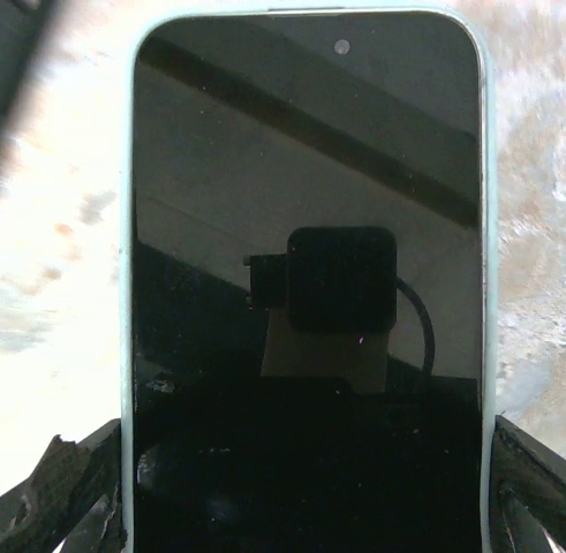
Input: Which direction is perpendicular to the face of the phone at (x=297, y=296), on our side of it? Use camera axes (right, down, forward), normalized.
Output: [-0.07, -0.05, -1.00]
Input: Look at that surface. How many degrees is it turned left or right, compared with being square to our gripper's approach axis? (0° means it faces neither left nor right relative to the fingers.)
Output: 2° left
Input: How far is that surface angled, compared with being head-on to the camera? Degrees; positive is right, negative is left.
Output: -2
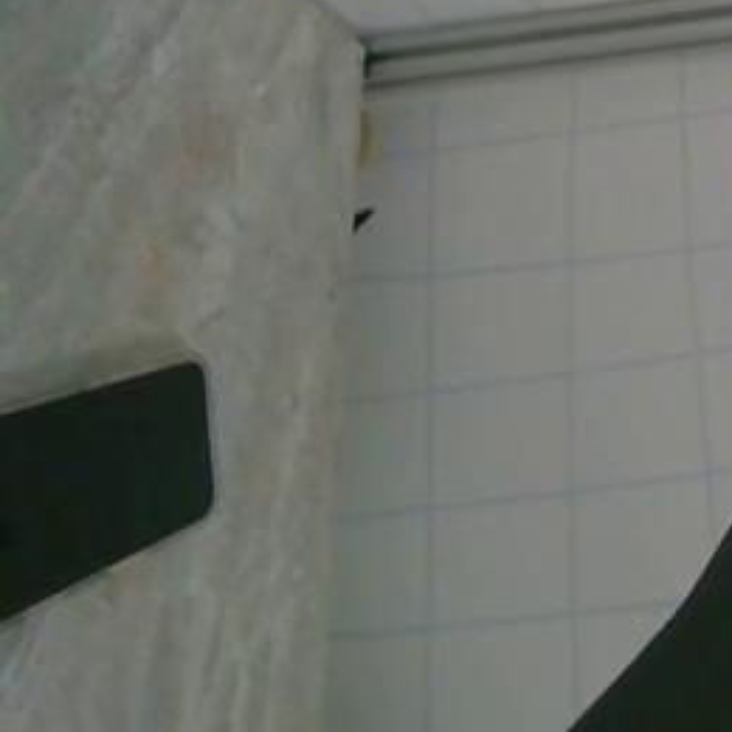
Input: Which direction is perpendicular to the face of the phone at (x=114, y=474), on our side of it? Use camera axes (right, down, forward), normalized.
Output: [0.89, -0.09, -0.45]
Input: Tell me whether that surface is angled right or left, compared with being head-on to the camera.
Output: Right
